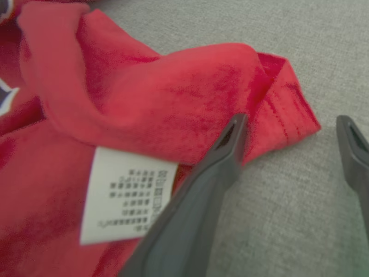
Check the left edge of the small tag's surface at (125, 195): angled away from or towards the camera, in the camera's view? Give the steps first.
Normal (right, down, forward): [0.36, -0.08, -0.93]
Result: towards
